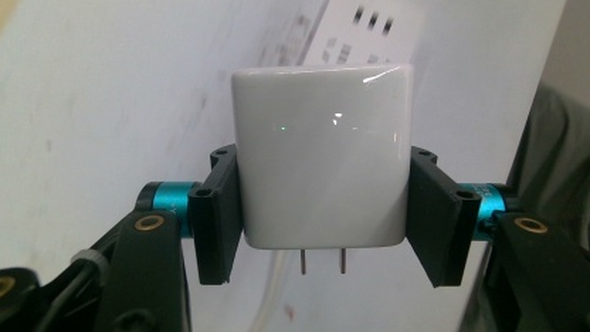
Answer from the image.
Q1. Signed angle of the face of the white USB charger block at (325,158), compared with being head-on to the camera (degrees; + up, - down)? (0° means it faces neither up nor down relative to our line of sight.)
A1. -14

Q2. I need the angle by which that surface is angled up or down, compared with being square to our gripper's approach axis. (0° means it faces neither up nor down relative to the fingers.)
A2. 3 degrees up.

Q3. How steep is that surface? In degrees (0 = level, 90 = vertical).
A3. 23 degrees.

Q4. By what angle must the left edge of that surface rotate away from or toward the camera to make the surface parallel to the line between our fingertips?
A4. Turn it 1 degree toward the camera.

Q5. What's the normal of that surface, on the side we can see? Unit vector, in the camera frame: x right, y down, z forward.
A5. [0.00, 0.26, -0.97]

